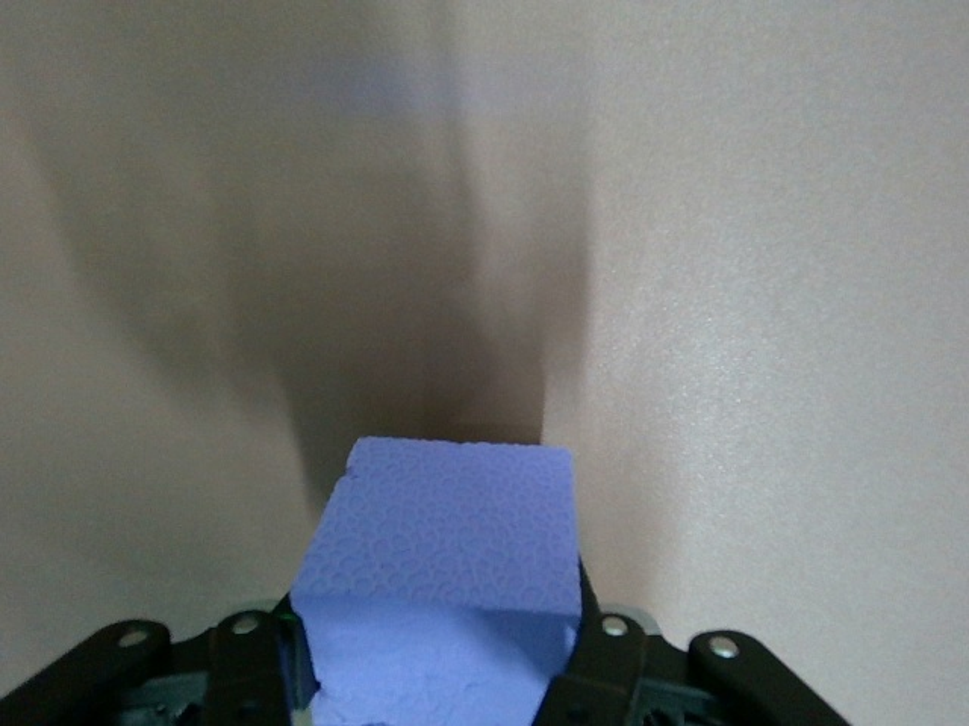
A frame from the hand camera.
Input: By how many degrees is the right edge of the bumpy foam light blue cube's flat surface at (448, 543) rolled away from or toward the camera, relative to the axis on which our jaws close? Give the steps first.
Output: Normal (right, down, forward): x=0.04, y=-0.88, z=-0.48
Line between the fingertips: x=1.00, y=-0.02, z=-0.01
Result: 4 deg away from the camera
